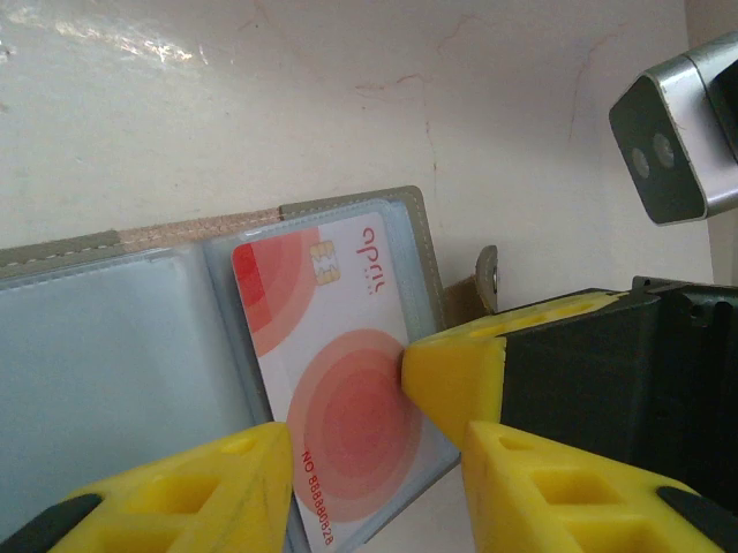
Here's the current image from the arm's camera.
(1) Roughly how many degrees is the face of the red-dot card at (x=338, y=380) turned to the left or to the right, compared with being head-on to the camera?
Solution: Right by 40°
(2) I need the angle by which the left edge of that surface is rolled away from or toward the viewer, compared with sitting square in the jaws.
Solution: Toward by 45°
